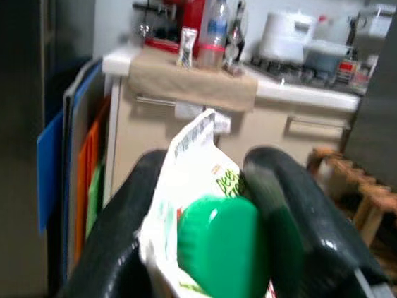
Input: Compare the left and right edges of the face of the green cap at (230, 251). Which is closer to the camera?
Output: the left edge
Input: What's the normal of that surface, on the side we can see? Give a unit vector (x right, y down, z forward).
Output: [0.40, -0.15, -0.91]
